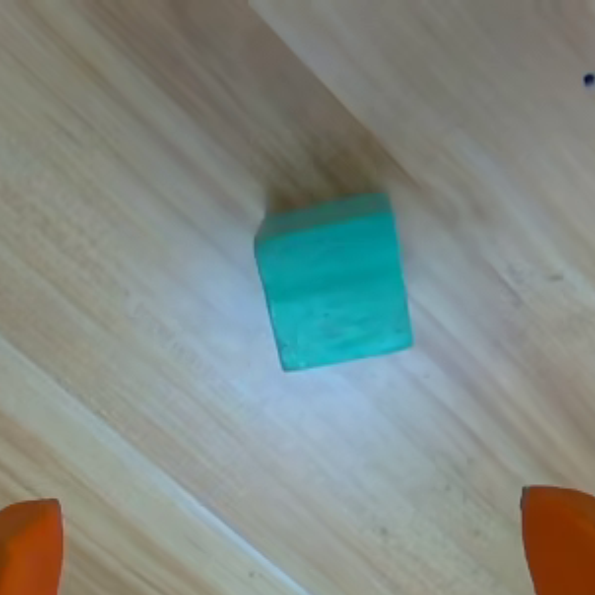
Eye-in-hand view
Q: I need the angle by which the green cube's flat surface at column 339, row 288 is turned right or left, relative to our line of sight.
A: 0°
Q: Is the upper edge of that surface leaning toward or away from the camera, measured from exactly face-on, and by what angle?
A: Toward the camera by 17°
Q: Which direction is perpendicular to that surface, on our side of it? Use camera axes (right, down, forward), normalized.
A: [-0.04, 0.31, -0.95]
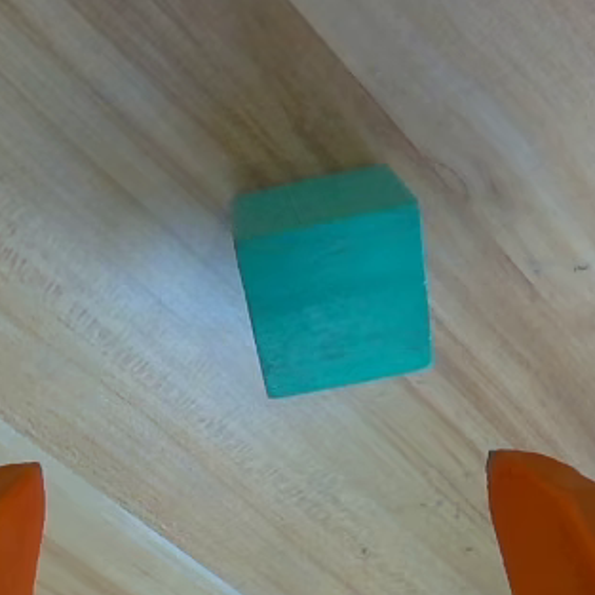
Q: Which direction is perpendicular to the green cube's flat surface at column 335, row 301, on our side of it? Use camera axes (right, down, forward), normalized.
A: [0.08, 0.39, -0.92]
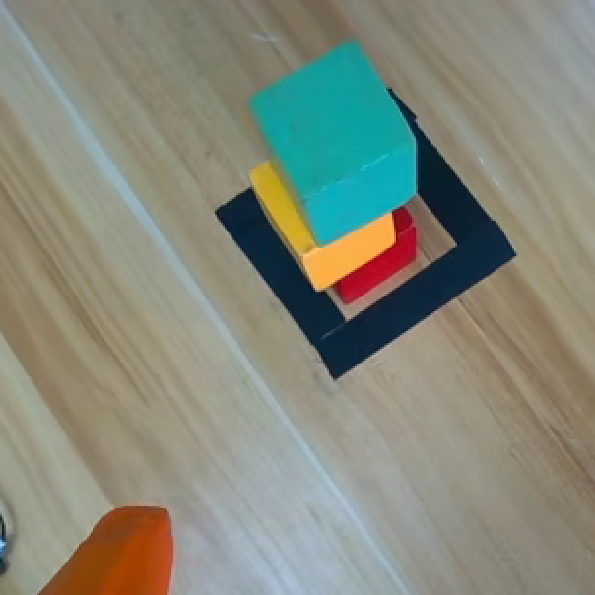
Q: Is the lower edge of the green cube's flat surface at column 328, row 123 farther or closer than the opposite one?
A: Closer
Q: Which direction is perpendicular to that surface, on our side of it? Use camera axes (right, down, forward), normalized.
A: [-0.14, -0.31, -0.94]
